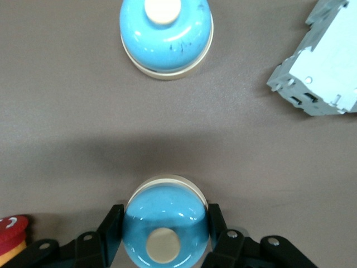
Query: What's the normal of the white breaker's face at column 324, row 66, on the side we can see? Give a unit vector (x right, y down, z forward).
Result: x=-0.02, y=0.04, z=-1.00
